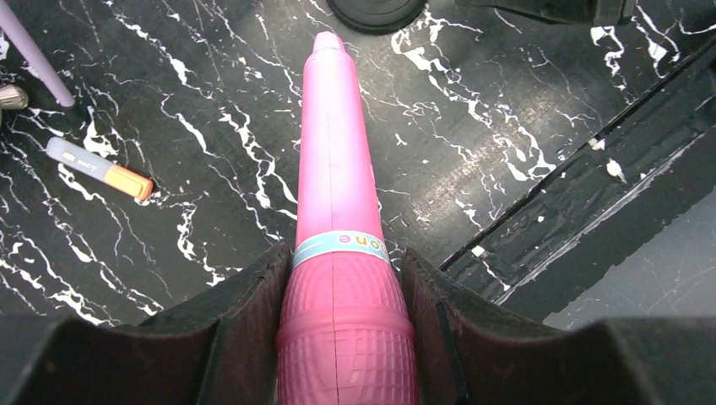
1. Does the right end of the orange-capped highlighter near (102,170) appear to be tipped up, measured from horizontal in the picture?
No.
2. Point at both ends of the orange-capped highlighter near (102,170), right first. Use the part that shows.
(150,193) and (47,143)
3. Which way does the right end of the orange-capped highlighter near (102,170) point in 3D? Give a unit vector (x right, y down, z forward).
x=0.90, y=0.43, z=-0.02
